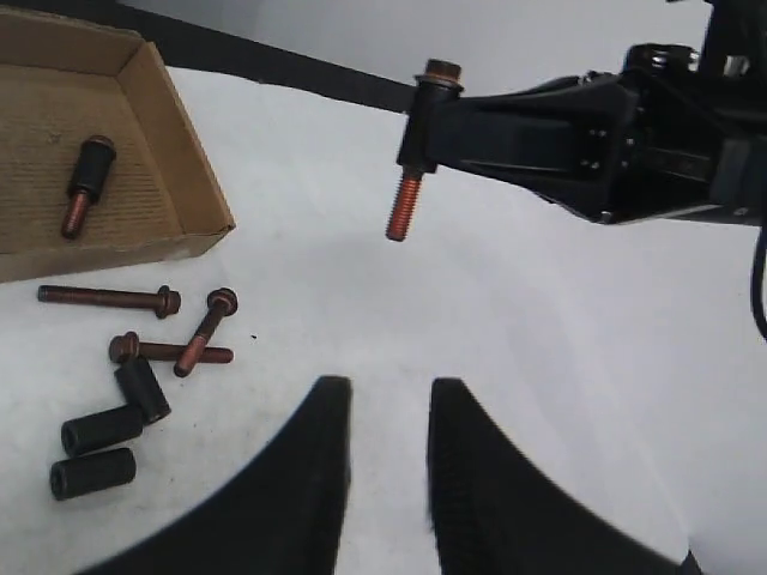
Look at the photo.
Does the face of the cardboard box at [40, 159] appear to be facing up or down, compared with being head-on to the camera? Up.
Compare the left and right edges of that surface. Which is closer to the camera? Left.
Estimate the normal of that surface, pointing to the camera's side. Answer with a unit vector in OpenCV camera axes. x=0.67, y=-0.44, z=-0.60
